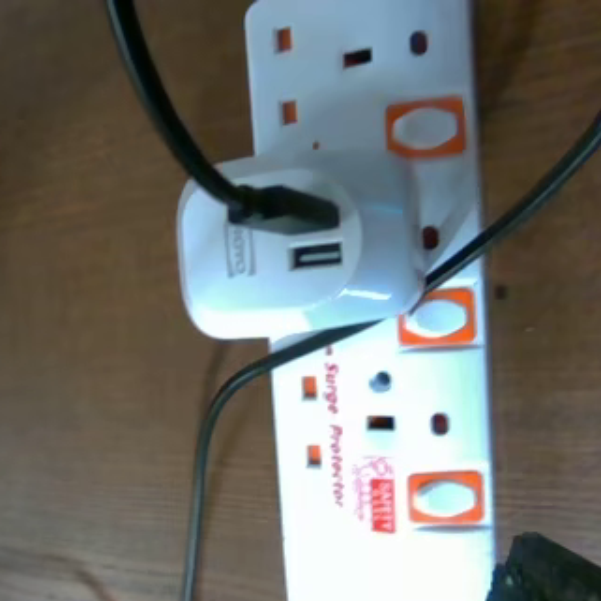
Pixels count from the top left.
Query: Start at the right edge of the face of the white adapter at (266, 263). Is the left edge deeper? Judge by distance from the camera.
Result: Yes
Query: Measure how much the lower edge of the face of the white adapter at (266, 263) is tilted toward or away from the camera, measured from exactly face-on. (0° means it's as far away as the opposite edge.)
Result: Away from the camera by 4°
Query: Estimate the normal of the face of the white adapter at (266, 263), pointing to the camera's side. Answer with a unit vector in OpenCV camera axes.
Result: x=-0.39, y=0.11, z=-0.92
